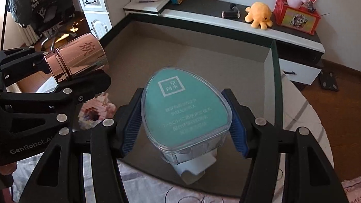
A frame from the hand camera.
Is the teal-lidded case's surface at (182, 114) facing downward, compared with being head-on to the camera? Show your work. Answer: Normal (right, down, forward): [-0.06, -0.59, -0.80]
Result: no
